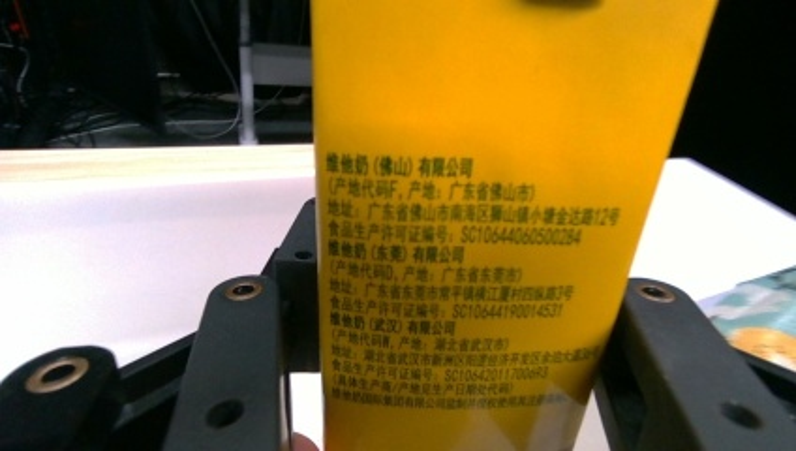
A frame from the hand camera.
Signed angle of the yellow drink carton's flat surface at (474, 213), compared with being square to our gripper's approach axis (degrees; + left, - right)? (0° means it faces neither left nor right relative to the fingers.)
-1
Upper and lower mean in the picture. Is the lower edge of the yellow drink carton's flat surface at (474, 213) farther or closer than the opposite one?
Farther
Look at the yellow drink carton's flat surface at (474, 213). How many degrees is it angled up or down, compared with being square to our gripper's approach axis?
Down by 5 degrees
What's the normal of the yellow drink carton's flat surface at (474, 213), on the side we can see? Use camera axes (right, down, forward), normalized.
[0.01, 0.38, -0.93]
